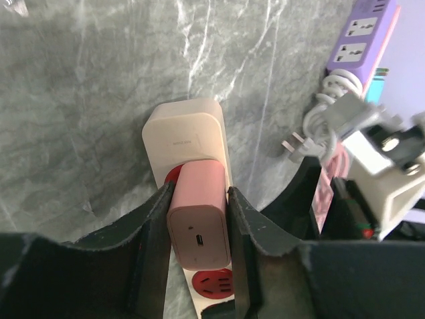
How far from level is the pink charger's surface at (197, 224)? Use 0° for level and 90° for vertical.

48°

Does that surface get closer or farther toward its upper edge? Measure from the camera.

Closer

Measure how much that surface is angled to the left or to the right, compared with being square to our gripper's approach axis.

To the right by 1°

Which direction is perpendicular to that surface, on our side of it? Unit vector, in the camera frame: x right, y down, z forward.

(0.00, 0.43, -0.90)

